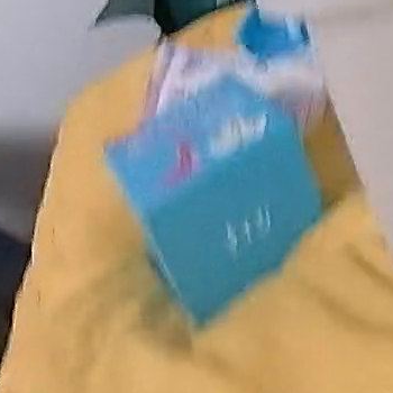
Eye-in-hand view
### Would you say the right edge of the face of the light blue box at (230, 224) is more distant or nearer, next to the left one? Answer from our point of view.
more distant

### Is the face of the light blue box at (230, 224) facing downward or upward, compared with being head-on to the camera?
down

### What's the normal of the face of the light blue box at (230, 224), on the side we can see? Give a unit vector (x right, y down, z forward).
(0.17, 0.19, -0.97)

